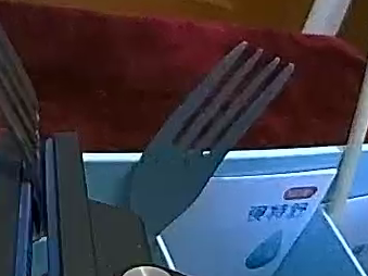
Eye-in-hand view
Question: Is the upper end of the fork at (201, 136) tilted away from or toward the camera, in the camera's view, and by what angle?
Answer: 23° toward

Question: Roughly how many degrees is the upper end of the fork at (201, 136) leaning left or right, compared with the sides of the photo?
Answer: 37° right

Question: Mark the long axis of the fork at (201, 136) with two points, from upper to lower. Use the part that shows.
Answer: (266, 45) and (132, 224)

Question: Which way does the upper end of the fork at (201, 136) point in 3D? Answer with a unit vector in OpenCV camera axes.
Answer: [0.54, -0.74, -0.40]

